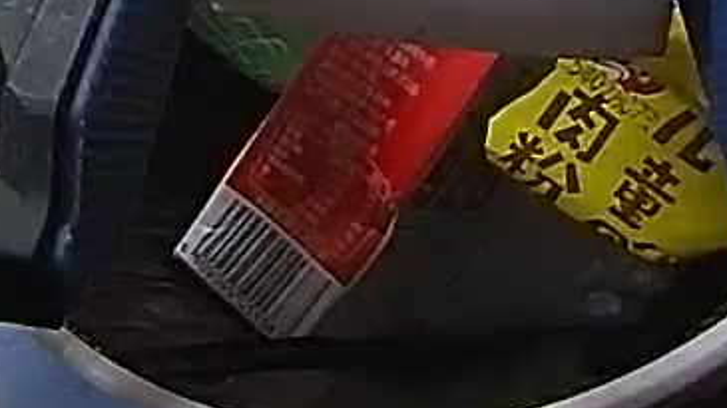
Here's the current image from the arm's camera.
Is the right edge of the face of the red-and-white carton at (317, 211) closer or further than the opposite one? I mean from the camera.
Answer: closer
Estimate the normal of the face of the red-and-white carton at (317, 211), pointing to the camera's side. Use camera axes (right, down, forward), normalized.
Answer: x=-0.36, y=-0.16, z=-0.92
